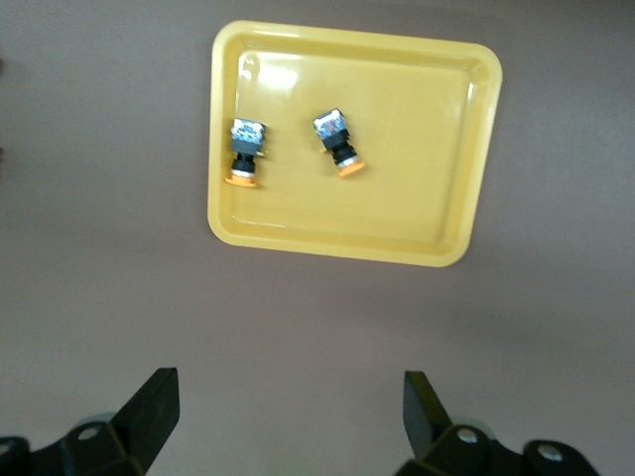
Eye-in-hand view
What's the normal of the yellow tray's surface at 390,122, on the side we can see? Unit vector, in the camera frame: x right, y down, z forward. (-0.05, 0.25, -0.97)
